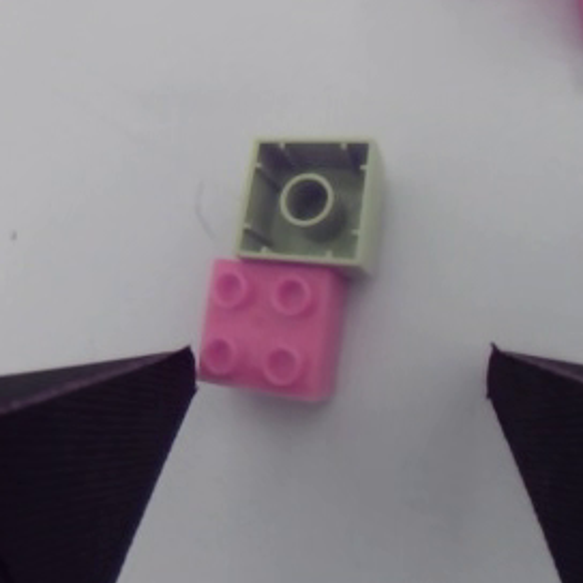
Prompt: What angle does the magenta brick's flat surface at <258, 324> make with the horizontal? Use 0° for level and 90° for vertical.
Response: 4°

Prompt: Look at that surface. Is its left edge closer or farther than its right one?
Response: farther

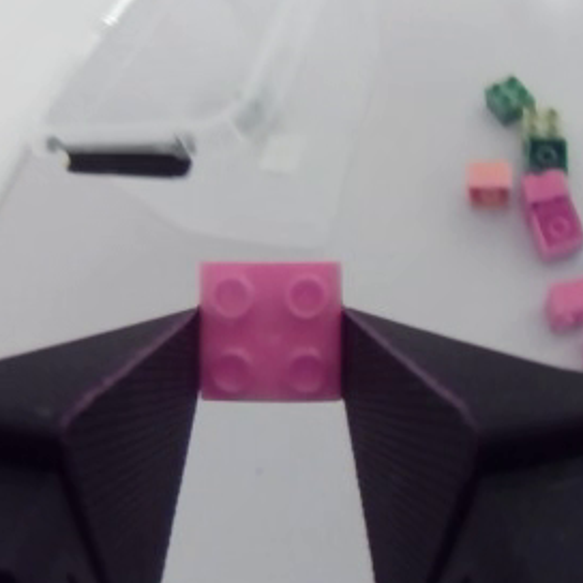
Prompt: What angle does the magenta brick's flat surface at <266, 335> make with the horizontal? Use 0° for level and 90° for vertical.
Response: 30°

